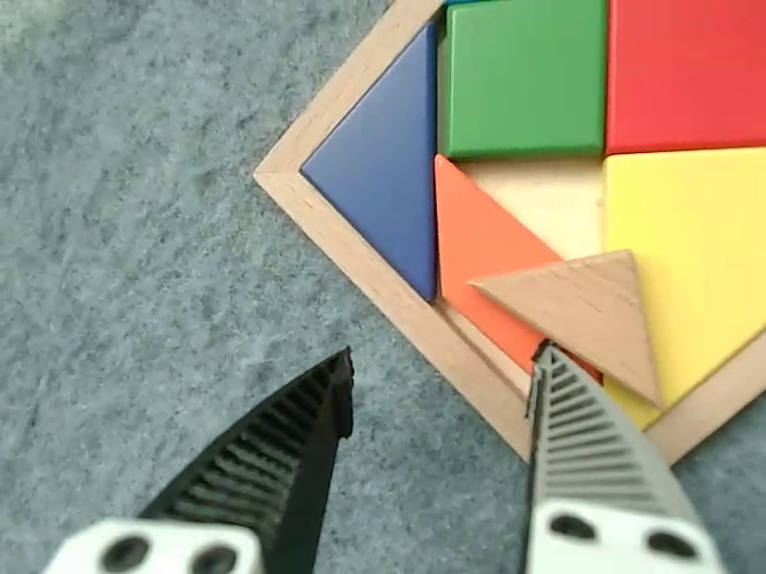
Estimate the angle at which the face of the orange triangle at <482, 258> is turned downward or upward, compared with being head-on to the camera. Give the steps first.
Normal (right, down, forward): [-0.23, 0.04, -0.97]
Result: 0 deg
